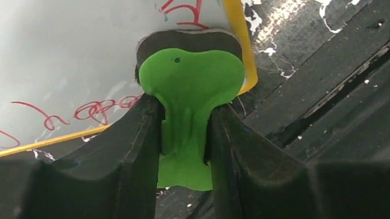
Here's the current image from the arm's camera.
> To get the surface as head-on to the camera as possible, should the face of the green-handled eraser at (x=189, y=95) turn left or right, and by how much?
0°
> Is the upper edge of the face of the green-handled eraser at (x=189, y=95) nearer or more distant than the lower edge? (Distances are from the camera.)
nearer
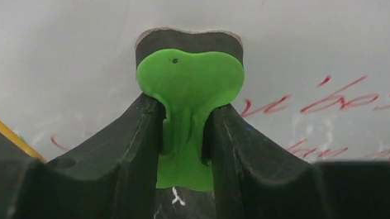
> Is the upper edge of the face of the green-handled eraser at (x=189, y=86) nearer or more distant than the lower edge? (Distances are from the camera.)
nearer
